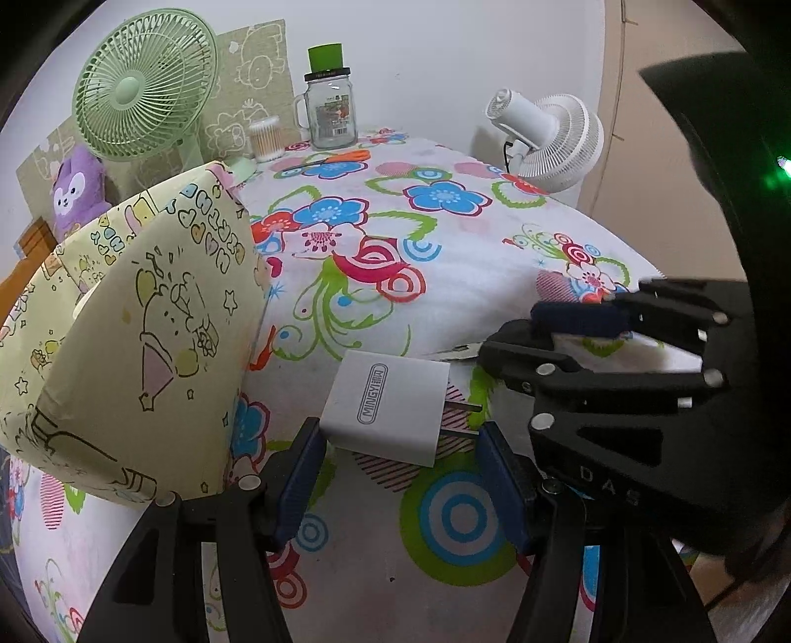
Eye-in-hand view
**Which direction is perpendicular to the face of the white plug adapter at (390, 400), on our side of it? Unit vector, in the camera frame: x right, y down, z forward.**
x=-0.07, y=-0.69, z=-0.72

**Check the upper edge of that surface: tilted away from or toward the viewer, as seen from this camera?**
Away

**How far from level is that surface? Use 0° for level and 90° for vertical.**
2°

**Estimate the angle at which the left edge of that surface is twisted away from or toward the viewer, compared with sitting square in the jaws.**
4° away

